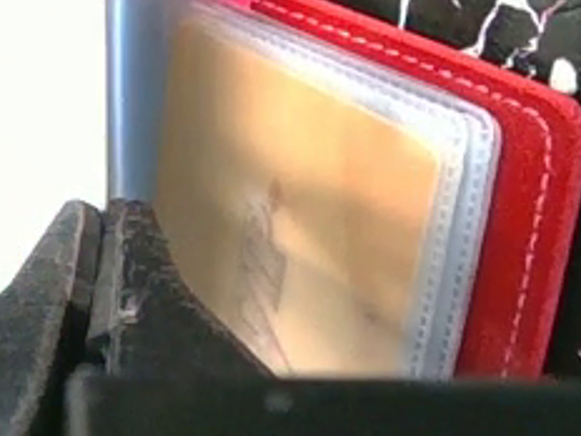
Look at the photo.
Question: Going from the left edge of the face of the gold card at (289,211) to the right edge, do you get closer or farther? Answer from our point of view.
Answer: Closer

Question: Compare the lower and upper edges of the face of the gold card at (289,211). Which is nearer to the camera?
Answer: The upper edge

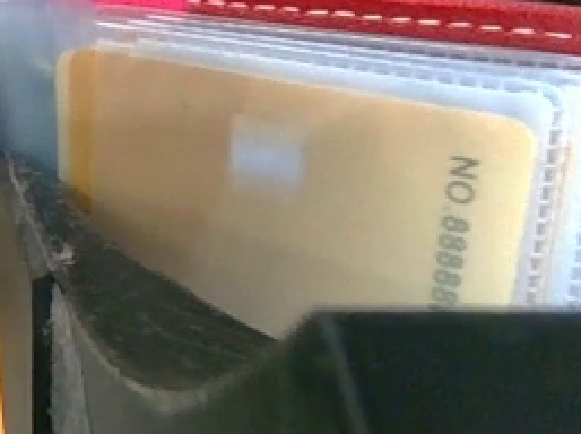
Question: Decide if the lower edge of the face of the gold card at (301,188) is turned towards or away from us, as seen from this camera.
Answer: Away from us

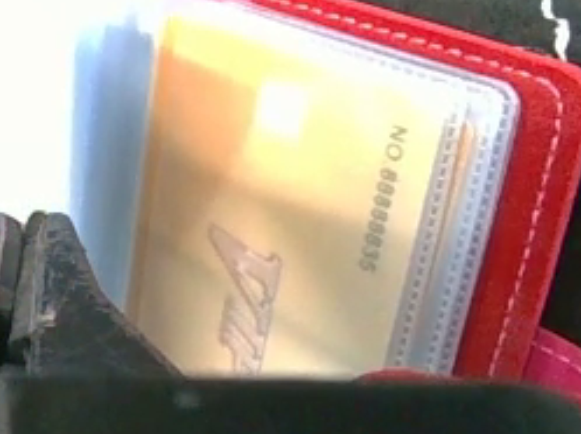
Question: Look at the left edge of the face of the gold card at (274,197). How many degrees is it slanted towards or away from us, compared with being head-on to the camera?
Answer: Away from us by 35 deg

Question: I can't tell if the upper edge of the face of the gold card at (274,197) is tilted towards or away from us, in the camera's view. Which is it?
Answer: Towards us

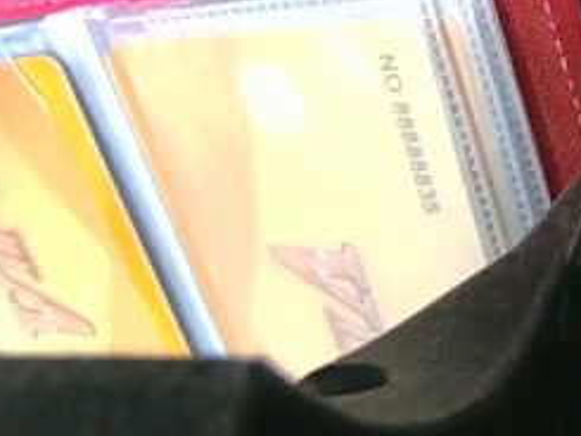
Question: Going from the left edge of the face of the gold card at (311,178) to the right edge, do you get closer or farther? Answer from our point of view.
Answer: Closer

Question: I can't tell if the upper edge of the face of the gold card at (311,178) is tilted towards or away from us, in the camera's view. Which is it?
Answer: Towards us

